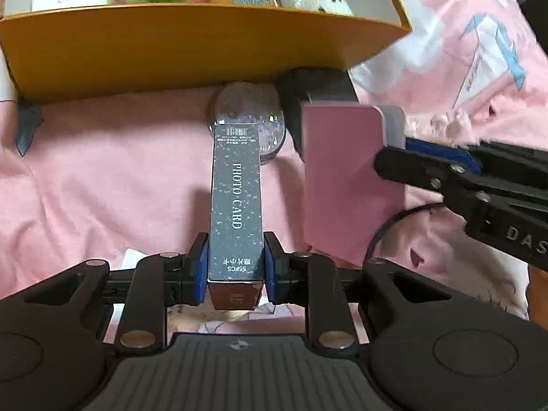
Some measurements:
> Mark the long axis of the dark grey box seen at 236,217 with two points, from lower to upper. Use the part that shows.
234,309 and 238,123
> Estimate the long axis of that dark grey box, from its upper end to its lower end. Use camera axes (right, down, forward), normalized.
[0.04, 0.88, -0.48]
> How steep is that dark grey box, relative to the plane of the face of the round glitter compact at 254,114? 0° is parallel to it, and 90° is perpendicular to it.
17 deg.
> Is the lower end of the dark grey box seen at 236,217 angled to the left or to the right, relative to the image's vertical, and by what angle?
Left by 1 deg.
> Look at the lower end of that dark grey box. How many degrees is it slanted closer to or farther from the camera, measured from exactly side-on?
Closer by 29 deg.
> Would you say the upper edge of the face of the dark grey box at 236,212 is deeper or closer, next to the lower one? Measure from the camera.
Deeper.
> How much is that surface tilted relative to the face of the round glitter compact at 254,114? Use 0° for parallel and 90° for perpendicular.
33 deg.
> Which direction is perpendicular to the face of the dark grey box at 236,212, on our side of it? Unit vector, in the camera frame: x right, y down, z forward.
[0.09, -0.49, -0.87]
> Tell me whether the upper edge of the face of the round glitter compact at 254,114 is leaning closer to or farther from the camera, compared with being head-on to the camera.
Farther.
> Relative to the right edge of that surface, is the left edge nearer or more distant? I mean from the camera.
Nearer.
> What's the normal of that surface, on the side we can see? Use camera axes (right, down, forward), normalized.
[0.55, -0.15, -0.82]
